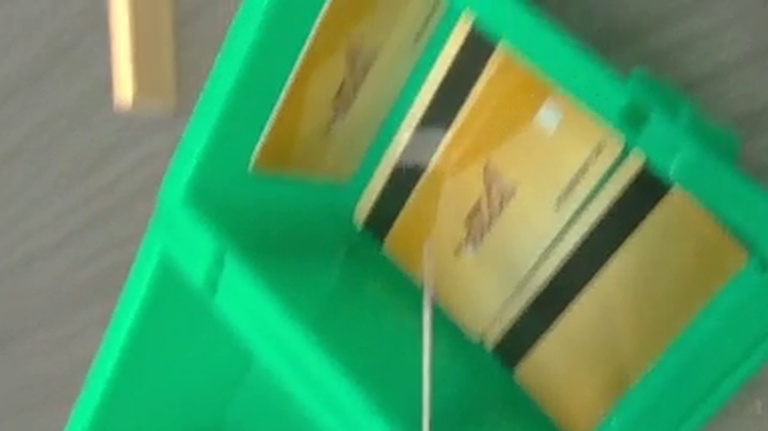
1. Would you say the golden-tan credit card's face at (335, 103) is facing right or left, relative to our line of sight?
right
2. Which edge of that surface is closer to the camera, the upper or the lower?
upper
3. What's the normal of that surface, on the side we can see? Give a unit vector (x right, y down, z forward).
[0.60, 0.59, -0.55]
